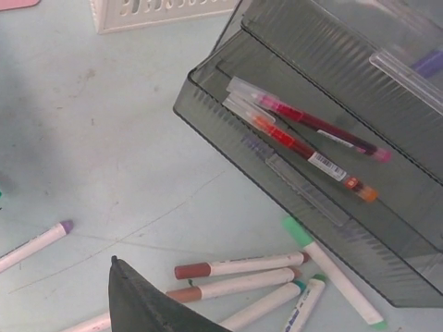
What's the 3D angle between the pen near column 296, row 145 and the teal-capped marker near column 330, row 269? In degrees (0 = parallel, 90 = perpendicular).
14 degrees

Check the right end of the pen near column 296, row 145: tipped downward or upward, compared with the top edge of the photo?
Down

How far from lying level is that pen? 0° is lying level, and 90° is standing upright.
2 degrees

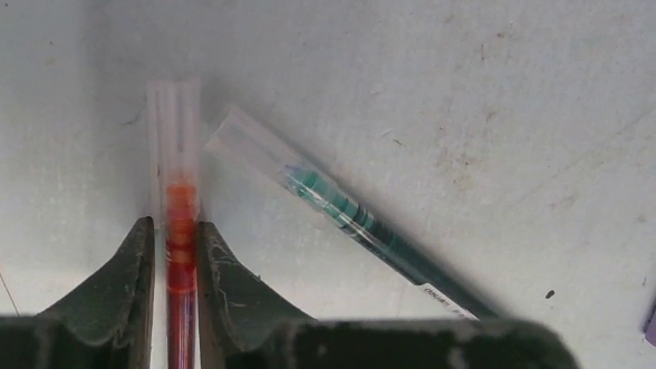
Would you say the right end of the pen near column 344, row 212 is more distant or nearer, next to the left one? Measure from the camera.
More distant

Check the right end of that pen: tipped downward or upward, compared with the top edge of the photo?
Down

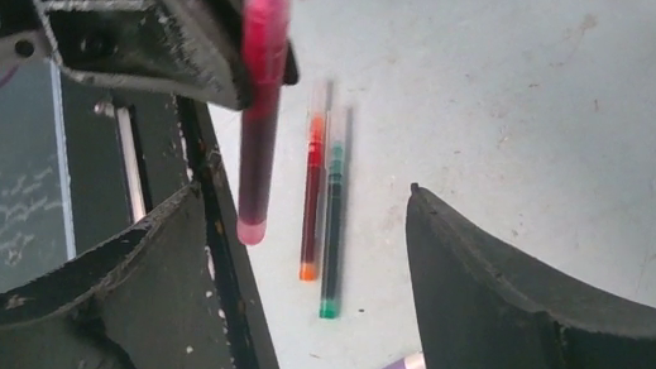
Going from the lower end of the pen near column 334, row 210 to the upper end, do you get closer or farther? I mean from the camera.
Farther

